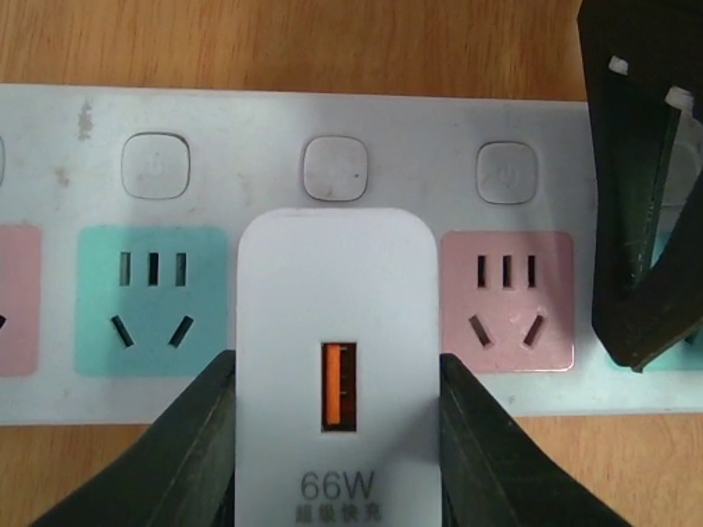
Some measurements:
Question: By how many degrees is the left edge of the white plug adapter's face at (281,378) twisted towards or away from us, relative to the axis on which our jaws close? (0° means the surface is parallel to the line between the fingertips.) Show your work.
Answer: Normal (right, down, forward): [0.06, 0.05, -1.00]
Line between the fingertips: [1.00, 0.01, 0.02]
Result: towards by 3 degrees

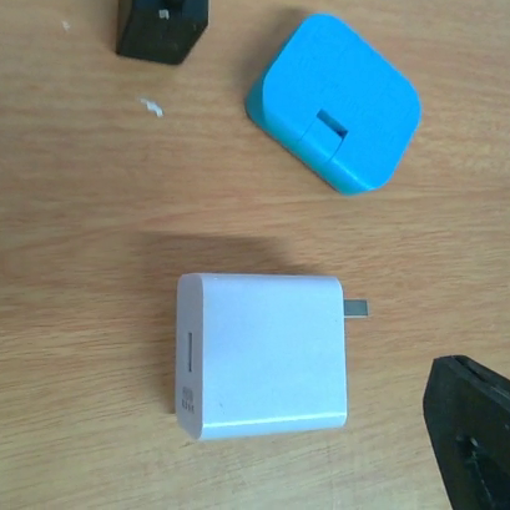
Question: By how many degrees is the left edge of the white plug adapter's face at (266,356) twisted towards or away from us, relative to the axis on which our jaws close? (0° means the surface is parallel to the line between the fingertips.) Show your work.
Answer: Normal (right, down, forward): [0.42, -0.09, -0.90]
Line between the fingertips: [0.99, 0.00, 0.10]
Result: towards by 19 degrees

